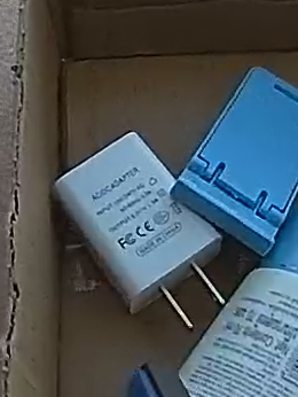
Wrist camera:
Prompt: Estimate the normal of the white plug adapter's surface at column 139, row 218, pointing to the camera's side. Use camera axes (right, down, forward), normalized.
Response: [0.00, -0.40, -0.92]

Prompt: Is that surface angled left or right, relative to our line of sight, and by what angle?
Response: Left by 1°

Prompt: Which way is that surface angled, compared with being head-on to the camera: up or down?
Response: Up

